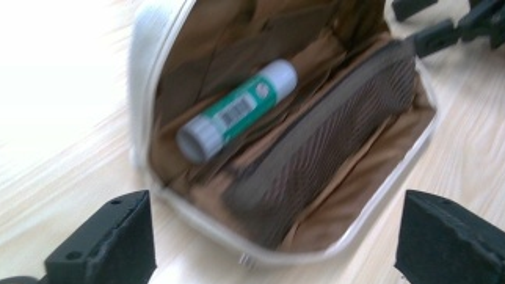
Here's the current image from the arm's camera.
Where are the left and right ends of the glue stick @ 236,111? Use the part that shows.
182,152 and 293,68

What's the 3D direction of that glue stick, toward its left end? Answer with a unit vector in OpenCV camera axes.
(-0.64, 0.54, -0.55)

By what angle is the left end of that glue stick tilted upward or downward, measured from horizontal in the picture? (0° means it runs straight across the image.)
37 deg downward.

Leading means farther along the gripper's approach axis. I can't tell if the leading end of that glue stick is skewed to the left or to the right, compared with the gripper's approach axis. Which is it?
To the right.

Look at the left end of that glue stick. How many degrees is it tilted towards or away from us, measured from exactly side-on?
36 deg towards us.

